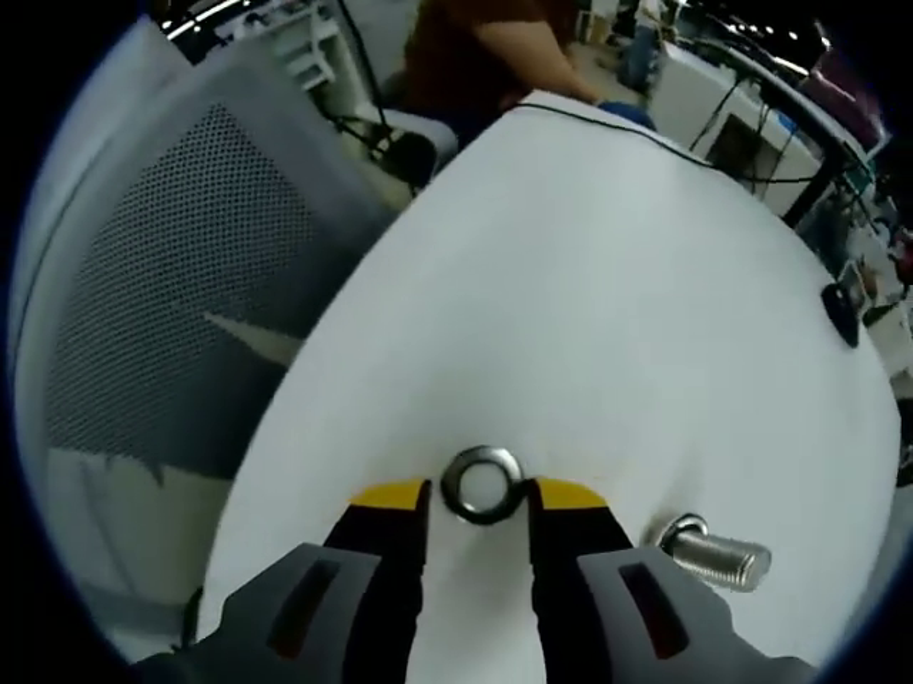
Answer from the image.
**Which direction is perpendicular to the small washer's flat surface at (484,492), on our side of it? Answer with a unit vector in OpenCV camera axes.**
x=-0.06, y=-0.39, z=-0.92

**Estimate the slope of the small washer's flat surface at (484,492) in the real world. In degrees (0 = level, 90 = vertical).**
1 degree

